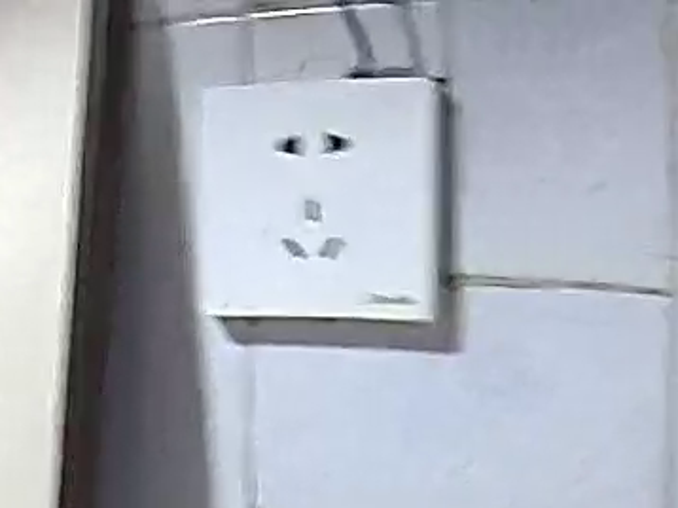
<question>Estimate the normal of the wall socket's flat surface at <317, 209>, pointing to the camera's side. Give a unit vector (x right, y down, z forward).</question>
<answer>x=-0.44, y=-0.14, z=-0.89</answer>
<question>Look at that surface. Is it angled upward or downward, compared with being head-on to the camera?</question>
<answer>Up.</answer>
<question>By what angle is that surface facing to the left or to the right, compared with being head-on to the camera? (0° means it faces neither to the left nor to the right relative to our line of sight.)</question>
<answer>27 deg left.</answer>
